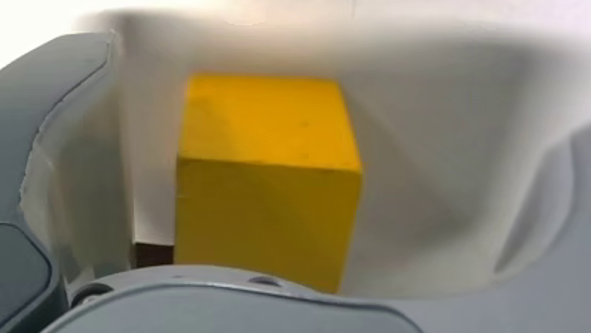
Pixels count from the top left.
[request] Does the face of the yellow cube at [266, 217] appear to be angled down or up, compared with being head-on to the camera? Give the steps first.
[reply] Normal (right, down, forward): x=0.18, y=0.47, z=-0.86
Result: down
